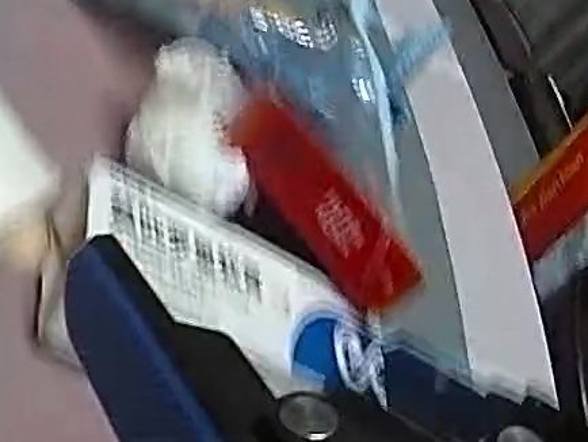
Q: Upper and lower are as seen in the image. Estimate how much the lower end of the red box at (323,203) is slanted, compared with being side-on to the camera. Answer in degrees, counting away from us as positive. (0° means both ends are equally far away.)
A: 21
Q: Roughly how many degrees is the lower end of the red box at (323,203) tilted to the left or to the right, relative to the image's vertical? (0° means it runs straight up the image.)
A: To the right by 38 degrees
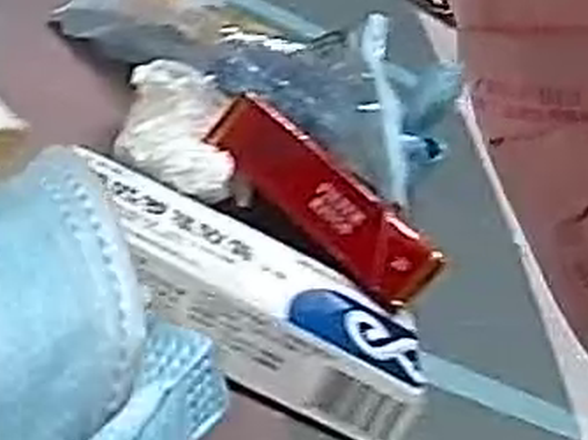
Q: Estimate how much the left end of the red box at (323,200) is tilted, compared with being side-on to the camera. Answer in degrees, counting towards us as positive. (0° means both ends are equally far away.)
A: 0
